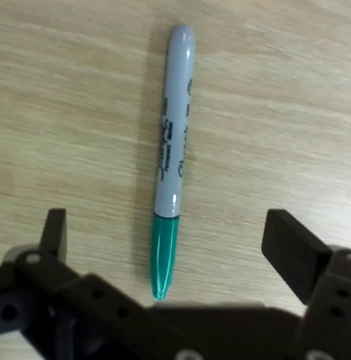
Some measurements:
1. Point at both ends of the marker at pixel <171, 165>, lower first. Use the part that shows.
<159, 300> and <184, 25>
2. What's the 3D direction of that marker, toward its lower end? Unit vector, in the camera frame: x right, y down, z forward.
x=-0.09, y=0.93, z=0.35
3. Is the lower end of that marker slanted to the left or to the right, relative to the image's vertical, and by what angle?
5 deg left
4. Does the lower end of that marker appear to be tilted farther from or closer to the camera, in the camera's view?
farther
